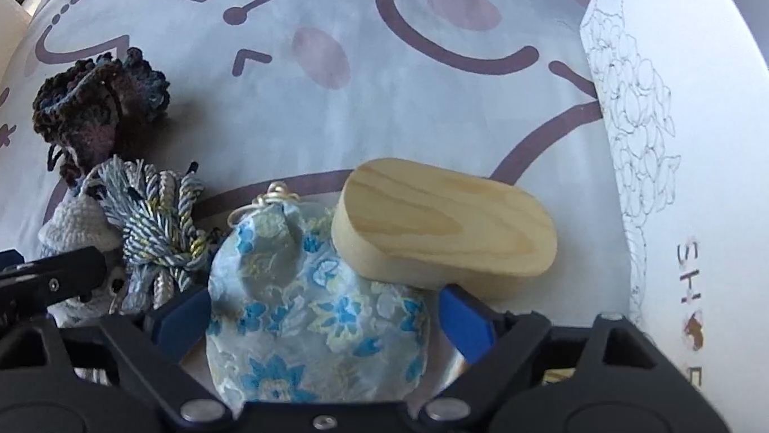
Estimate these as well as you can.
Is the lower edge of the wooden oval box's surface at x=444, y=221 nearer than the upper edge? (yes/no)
Yes
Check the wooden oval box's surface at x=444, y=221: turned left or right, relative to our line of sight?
Right
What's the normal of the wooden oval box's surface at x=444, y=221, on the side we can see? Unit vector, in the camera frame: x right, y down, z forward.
x=0.28, y=-0.40, z=-0.87
